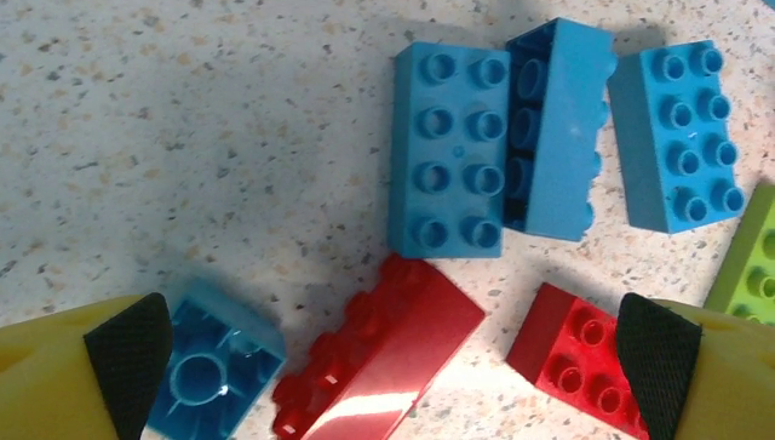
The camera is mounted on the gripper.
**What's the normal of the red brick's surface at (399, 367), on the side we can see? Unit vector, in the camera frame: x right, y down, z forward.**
x=0.22, y=0.15, z=-0.96

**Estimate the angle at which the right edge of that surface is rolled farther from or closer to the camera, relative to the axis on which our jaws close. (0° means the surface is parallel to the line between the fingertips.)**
14 deg farther from the camera

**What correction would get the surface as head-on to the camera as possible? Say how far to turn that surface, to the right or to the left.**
Turn it 16 deg to the left

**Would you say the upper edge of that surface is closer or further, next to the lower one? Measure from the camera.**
Closer

